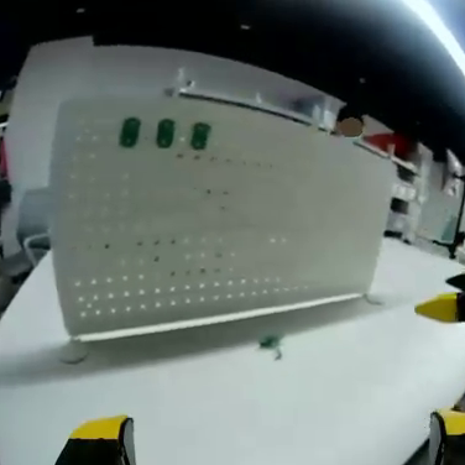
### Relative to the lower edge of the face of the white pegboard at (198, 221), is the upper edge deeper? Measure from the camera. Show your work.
Normal (right, down, forward): x=0.40, y=0.21, z=-0.89
Result: no

